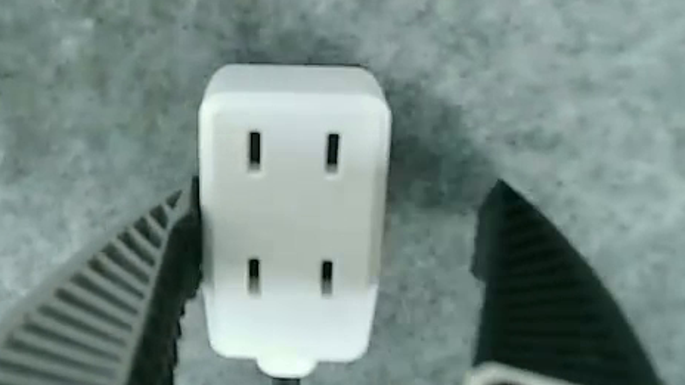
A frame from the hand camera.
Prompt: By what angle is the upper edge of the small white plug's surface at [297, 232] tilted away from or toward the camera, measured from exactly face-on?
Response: Toward by 30°

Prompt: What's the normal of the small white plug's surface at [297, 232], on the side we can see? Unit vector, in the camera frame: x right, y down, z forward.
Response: (0.00, 0.44, -0.90)

